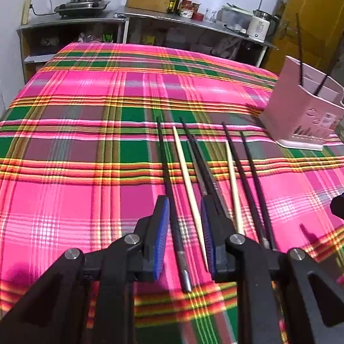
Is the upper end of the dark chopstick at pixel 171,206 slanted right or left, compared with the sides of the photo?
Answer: Left.
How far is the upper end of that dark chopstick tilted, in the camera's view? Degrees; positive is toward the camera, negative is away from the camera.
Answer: -33
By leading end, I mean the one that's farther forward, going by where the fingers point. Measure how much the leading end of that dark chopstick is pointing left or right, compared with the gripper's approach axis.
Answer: Left by 12 deg.
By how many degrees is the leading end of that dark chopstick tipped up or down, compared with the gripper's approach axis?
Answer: Up by 32 deg.
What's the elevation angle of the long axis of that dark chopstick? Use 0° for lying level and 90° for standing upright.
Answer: 0 deg.
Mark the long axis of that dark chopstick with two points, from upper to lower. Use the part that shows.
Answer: 158,118 and 188,292
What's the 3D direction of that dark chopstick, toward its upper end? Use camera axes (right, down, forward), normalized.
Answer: x=-0.14, y=-0.79, z=0.60
